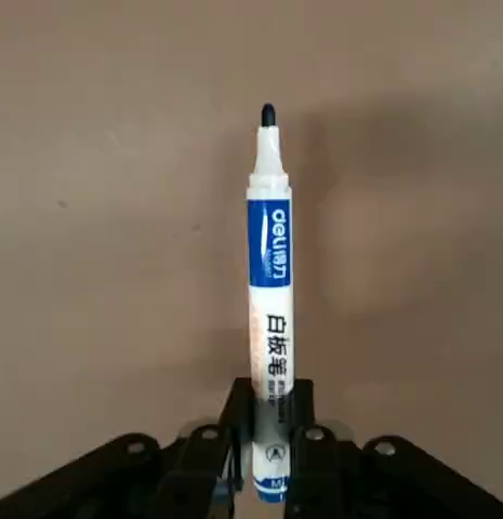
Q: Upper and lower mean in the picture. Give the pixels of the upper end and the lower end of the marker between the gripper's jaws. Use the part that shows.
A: x=269, y=104 and x=271, y=502
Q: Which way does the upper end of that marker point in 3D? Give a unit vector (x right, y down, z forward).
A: x=-0.01, y=-0.99, z=-0.11
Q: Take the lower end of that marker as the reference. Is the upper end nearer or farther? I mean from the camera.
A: nearer
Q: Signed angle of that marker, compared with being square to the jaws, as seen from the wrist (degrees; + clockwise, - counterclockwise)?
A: 0
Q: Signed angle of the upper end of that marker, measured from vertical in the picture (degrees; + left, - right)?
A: 0
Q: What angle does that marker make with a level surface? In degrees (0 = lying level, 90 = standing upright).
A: 7 deg
